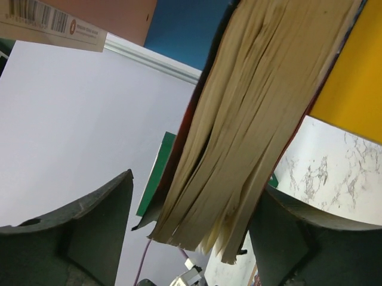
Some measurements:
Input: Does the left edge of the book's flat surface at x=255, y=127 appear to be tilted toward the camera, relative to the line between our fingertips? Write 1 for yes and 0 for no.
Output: 0
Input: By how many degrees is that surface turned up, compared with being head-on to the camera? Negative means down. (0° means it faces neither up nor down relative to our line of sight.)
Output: -10
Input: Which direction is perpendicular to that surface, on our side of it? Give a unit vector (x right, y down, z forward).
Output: (-0.16, 0.24, -0.96)
